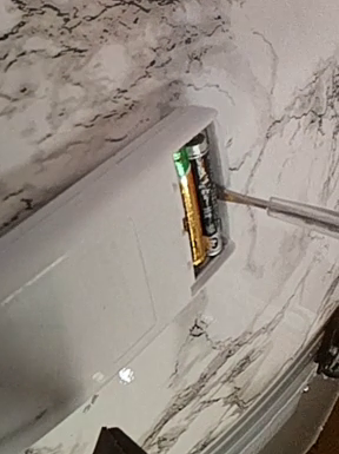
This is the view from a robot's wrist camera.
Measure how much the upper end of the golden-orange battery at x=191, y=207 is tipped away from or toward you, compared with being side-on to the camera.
toward me by 37 deg
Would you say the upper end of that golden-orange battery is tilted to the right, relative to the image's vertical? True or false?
false
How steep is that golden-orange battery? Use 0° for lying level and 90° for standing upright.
1 deg
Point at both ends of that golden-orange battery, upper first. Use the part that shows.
x=179, y=149 and x=200, y=266
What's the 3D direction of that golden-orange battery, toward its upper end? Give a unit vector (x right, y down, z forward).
[-0.17, -0.77, -0.61]
